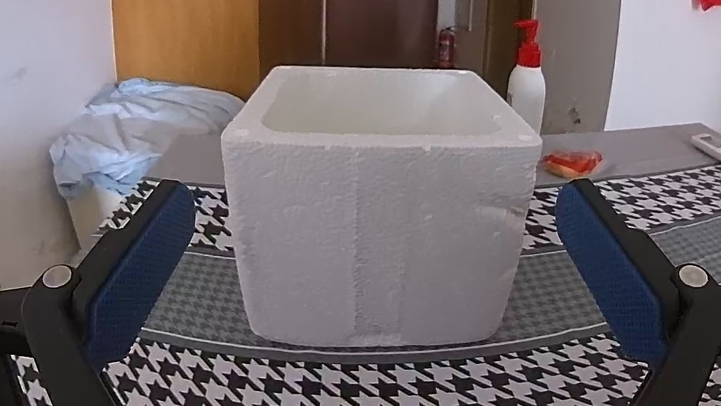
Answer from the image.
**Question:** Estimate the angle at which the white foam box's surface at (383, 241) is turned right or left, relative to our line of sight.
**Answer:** 5 degrees right

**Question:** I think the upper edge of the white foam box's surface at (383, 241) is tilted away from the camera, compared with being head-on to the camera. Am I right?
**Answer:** no

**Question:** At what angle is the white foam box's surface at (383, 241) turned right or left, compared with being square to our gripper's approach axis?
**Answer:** 2 degrees right

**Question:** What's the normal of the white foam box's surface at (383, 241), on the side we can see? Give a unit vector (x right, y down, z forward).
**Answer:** x=0.01, y=0.52, z=-0.86

